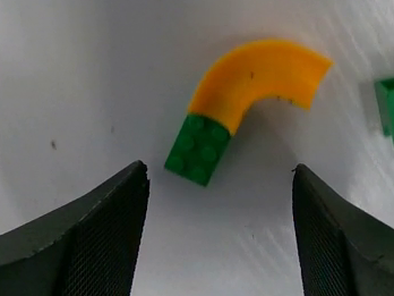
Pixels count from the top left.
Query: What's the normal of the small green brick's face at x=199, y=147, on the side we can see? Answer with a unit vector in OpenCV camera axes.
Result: x=-0.14, y=0.32, z=-0.94
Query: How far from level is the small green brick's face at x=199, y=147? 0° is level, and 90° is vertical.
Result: 2°.
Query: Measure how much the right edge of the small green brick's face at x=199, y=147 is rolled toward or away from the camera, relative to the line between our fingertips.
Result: 3° toward.
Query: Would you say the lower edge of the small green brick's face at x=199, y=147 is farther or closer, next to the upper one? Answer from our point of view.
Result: Farther.
